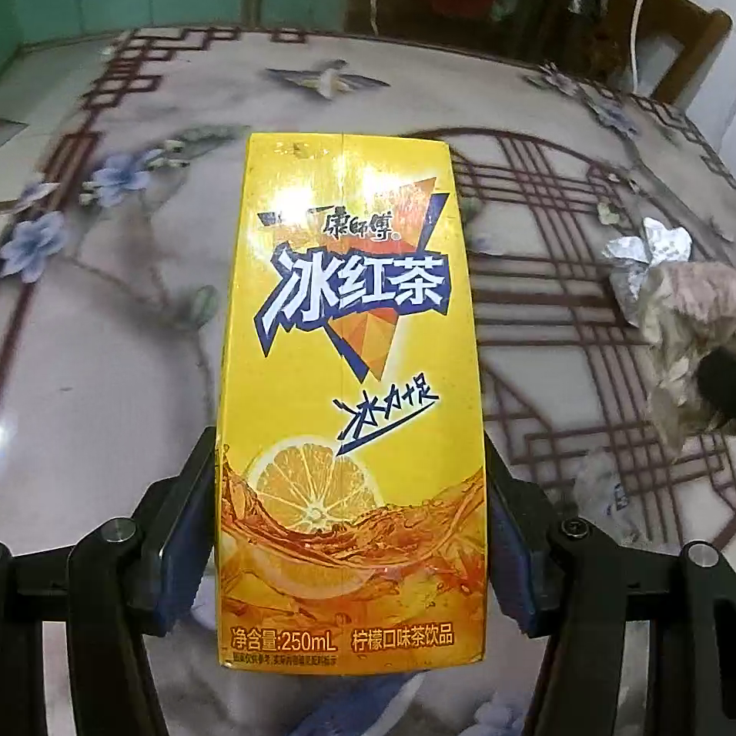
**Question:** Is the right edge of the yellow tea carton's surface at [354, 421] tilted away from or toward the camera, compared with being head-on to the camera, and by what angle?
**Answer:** away by 5°

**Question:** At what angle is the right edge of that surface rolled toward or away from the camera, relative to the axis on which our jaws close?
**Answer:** away by 3°

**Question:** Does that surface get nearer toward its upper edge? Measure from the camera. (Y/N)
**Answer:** N

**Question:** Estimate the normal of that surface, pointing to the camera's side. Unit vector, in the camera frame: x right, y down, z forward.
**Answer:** x=0.12, y=-0.25, z=-0.96

